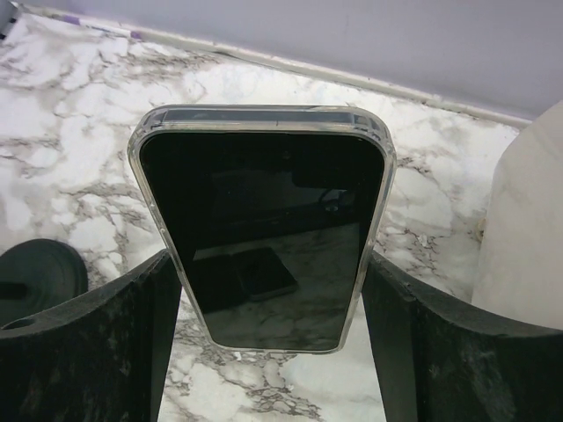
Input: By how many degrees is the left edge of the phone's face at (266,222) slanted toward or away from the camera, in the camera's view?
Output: 6 degrees away from the camera
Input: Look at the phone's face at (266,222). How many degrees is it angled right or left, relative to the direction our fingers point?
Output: 2 degrees left
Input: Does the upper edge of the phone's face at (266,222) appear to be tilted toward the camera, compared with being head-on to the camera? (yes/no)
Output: Yes
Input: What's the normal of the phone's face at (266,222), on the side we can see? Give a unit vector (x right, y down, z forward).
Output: (-0.04, 0.72, -0.69)
